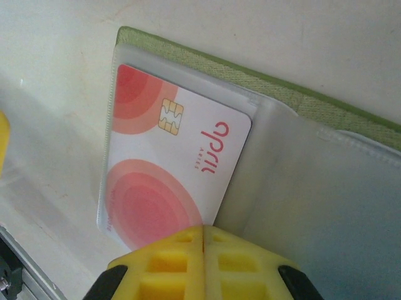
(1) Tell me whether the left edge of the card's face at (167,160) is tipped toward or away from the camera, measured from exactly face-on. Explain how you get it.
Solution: Normal (right, down, forward): (-0.49, 0.26, -0.83)
Result: away from the camera
